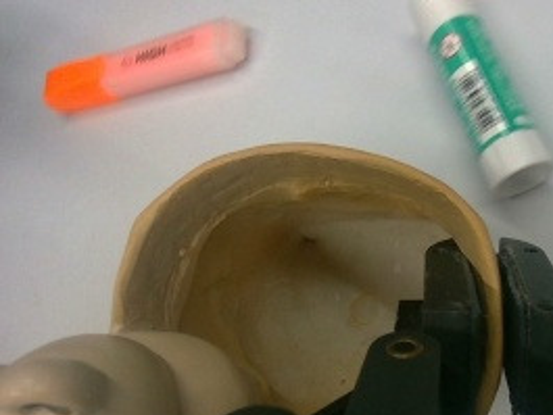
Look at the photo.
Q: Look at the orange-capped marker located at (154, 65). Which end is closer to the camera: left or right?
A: Right
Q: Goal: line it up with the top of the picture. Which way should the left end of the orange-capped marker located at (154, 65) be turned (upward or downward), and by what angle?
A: Turn it 16° up
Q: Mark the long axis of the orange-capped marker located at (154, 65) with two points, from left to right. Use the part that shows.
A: (43, 96) and (248, 37)
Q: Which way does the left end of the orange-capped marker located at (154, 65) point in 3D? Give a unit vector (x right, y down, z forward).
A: (-0.83, 0.17, 0.53)
